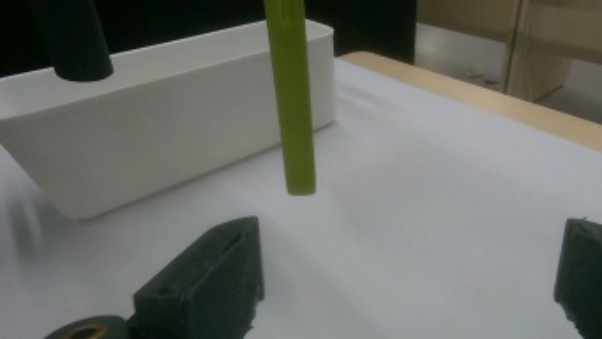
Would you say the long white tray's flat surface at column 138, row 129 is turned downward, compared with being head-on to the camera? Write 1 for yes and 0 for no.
1

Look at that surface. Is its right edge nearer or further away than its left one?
further away

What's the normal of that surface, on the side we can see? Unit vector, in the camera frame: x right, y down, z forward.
x=0.48, y=0.43, z=-0.77

